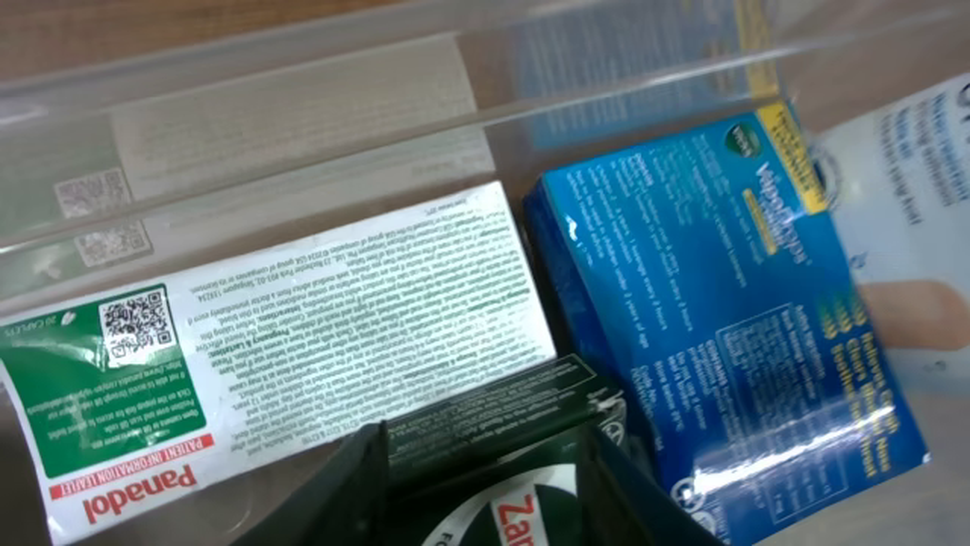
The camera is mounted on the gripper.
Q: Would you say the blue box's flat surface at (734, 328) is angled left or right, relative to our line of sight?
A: right
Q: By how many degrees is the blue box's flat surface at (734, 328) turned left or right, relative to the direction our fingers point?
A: right by 11 degrees
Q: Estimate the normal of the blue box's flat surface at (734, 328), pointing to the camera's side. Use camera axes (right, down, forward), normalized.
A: (0.16, -0.12, -0.98)
